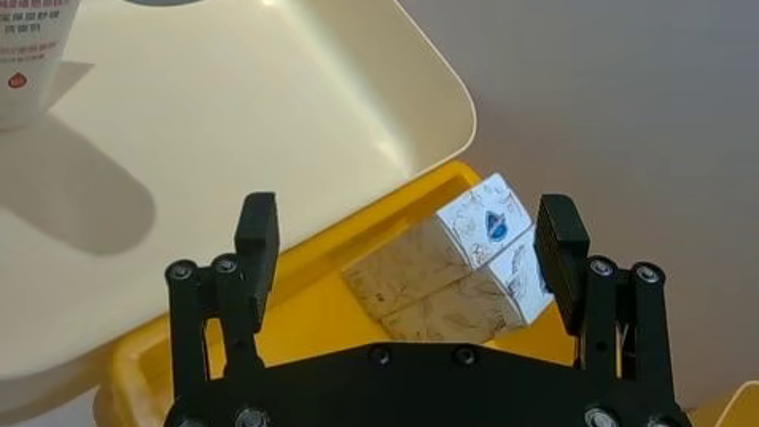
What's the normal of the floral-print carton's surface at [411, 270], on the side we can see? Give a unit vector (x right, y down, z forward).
[-0.63, 0.43, -0.65]
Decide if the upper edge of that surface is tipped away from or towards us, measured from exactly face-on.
Towards.
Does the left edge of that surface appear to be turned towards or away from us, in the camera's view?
Away.
